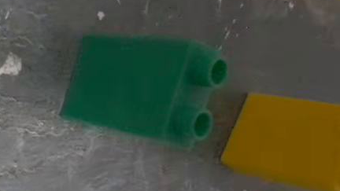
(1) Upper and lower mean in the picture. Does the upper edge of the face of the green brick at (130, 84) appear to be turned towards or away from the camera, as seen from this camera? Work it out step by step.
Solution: Normal (right, down, forward): x=-0.50, y=-0.24, z=-0.83
Result: away from the camera
